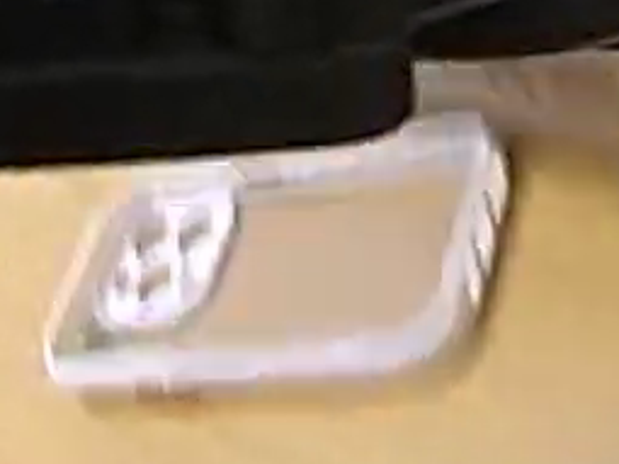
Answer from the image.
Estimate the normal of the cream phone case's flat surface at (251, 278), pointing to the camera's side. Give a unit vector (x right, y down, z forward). (-0.56, -0.60, -0.57)
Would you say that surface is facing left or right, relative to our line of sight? Left
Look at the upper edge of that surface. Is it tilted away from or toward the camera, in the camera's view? Away from the camera
